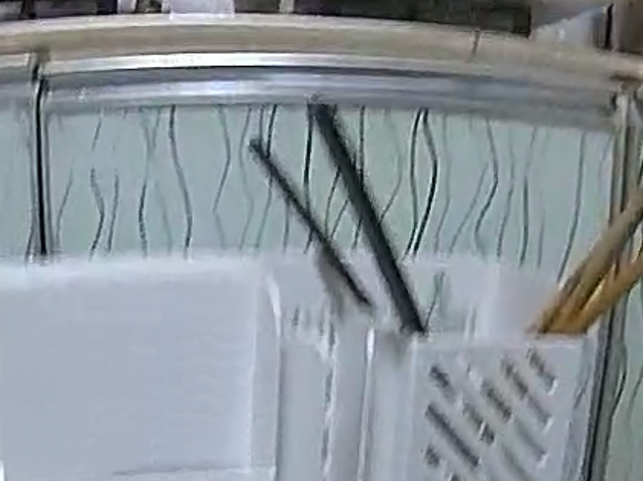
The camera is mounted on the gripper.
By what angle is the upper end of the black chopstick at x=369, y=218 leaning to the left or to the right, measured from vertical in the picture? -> left by 23°
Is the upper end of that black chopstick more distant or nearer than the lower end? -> nearer
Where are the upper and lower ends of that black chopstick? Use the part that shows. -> x=316, y=100 and x=418, y=338
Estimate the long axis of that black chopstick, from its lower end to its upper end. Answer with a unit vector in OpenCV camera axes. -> [-0.37, -0.84, -0.40]
